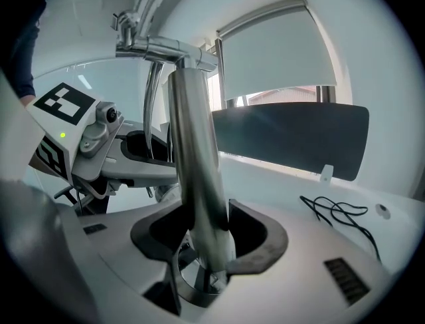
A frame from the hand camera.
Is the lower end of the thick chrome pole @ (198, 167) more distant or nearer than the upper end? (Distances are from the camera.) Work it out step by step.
Ends: lower (221, 270); upper (184, 68)
Axis, upper to lower (right, down, forward): (0.15, 0.97, 0.18)
Result: More distant.
